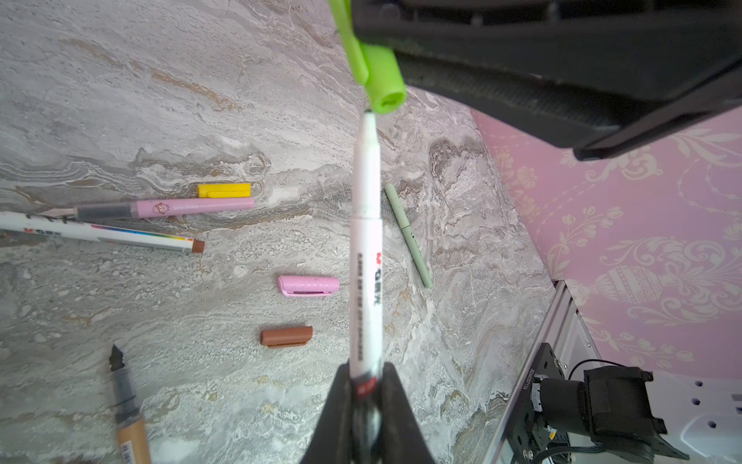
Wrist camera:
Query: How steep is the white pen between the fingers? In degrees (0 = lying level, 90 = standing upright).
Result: 19 deg
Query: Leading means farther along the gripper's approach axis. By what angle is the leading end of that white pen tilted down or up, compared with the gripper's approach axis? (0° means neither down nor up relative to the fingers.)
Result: 64 deg up
